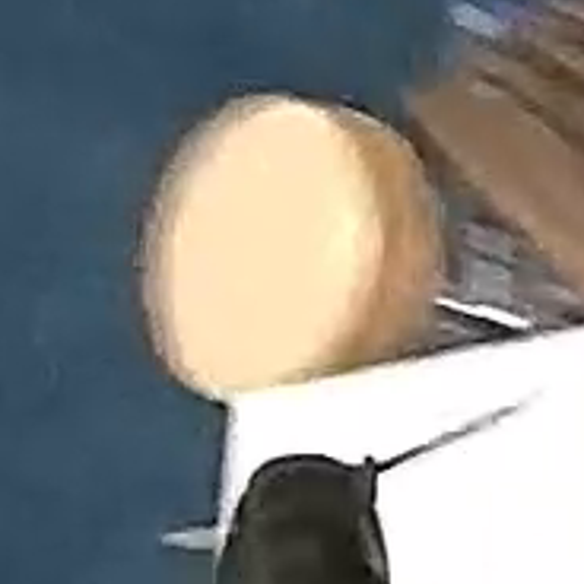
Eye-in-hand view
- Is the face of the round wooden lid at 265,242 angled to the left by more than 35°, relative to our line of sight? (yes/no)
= yes
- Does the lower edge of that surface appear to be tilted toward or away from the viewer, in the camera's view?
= toward
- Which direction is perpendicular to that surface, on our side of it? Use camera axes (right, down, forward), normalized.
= [-0.68, -0.18, -0.71]
